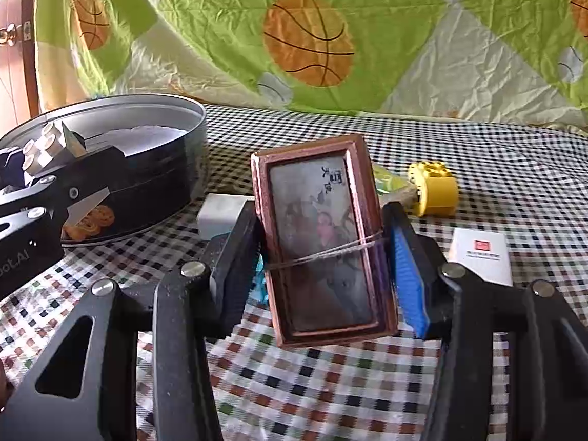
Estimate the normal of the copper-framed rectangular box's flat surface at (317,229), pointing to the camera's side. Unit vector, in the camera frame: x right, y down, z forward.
x=-0.20, y=-0.06, z=-0.98
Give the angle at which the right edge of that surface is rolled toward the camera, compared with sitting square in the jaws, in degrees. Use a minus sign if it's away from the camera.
7
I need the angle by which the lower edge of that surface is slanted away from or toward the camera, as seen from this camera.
toward by 2 degrees
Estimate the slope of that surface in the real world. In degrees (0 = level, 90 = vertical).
52 degrees
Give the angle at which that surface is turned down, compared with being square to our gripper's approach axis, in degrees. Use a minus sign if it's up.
-35
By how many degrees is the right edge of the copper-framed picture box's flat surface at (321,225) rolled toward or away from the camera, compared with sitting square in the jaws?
toward by 7 degrees
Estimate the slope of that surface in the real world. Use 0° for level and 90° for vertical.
52 degrees
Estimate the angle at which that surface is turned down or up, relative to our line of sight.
up by 3 degrees
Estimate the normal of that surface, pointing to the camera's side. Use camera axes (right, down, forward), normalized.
x=-0.21, y=-0.06, z=-0.98
